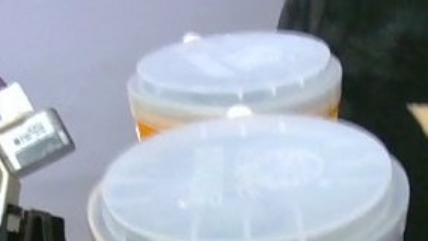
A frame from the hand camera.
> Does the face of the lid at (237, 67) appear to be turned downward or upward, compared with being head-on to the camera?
up
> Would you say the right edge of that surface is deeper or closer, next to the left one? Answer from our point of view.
closer
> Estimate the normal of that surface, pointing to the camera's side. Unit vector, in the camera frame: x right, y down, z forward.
(-0.12, -0.91, -0.39)
